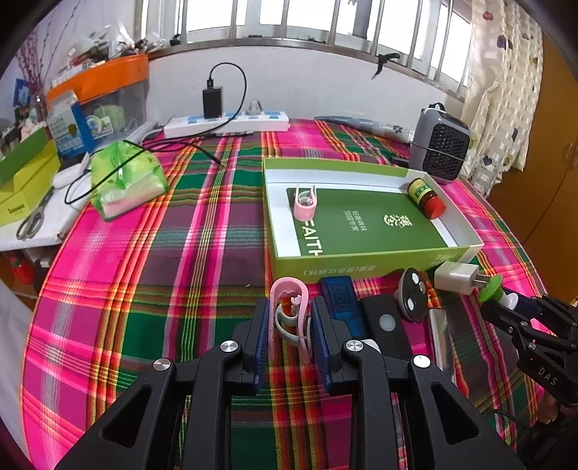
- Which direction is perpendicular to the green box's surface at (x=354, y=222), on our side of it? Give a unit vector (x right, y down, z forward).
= [0.10, -0.69, -0.72]
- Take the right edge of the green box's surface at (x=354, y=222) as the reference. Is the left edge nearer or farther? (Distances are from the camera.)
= Nearer
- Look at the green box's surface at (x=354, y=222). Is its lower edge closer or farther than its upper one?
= Closer
